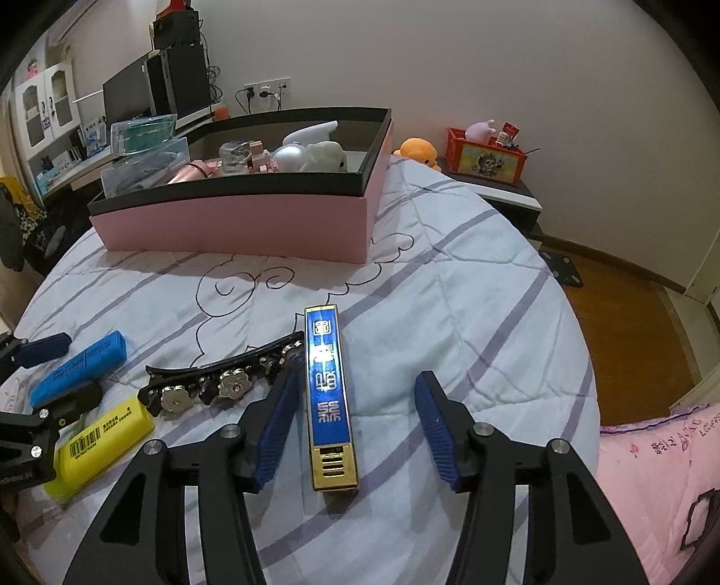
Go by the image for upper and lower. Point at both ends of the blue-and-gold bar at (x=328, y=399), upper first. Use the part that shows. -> (x=321, y=305) and (x=337, y=492)
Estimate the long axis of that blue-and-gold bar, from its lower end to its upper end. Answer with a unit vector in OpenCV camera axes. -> (-0.13, -0.71, 0.69)
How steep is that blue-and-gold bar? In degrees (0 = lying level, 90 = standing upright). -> 1 deg
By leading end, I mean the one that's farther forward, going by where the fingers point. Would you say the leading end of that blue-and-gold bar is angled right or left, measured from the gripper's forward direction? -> left
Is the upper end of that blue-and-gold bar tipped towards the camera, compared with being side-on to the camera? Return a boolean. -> false
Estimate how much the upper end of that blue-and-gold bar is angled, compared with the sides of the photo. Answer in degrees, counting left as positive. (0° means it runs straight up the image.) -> 5
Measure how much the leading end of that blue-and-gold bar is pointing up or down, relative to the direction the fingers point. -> up by 34 deg
